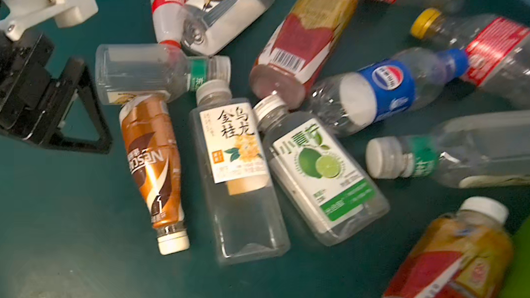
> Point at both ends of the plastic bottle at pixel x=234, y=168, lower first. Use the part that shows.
x=256, y=260 and x=212, y=79
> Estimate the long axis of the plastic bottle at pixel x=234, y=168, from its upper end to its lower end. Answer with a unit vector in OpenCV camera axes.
x=0.27, y=0.88, z=-0.39
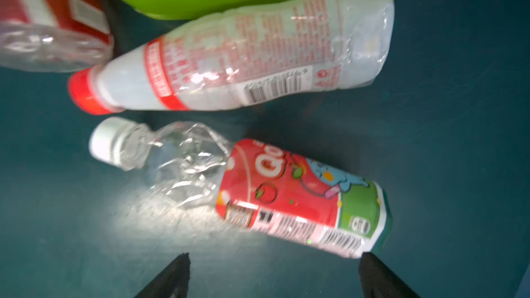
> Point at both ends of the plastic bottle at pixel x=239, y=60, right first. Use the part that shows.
x=392, y=32 and x=69, y=93
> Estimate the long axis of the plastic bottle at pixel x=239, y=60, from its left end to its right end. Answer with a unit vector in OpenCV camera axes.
x=0.98, y=-0.11, z=-0.16
